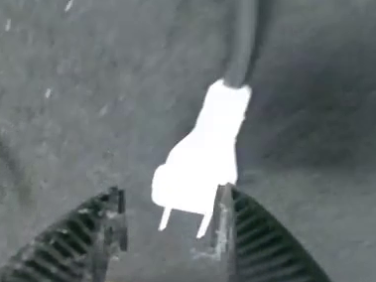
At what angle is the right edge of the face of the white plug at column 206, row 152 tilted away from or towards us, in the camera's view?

1 degree towards us

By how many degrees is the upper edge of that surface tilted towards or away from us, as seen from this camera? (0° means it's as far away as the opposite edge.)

39 degrees towards us

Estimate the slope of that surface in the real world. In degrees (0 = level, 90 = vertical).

2 degrees

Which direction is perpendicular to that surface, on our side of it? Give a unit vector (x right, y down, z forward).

[-0.04, 0.61, -0.79]

